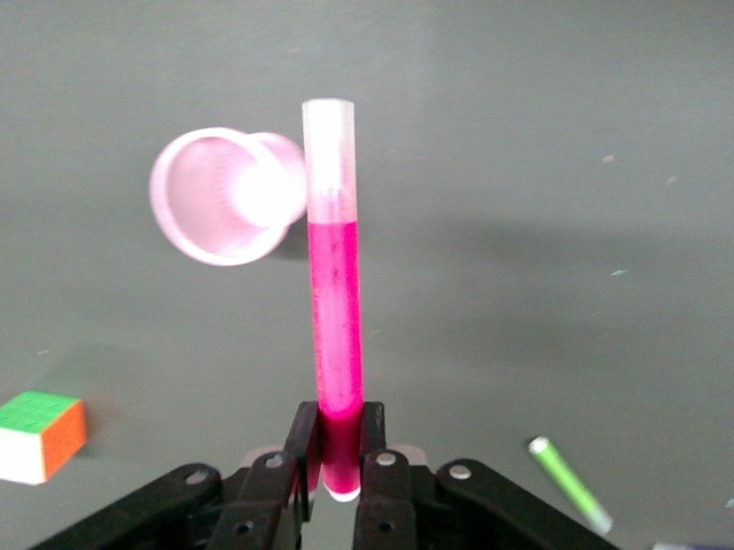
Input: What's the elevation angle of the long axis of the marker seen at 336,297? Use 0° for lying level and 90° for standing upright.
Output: 7°
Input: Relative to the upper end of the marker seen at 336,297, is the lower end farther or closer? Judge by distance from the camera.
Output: Farther
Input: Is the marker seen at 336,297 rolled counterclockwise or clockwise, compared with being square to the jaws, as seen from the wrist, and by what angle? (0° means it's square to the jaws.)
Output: 0°
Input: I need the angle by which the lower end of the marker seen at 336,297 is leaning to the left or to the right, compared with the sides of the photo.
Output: To the right by 2°
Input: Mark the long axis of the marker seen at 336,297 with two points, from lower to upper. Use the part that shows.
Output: 345,500 and 329,100
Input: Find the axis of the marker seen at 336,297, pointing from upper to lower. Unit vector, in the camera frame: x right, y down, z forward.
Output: x=0.02, y=0.98, z=0.19
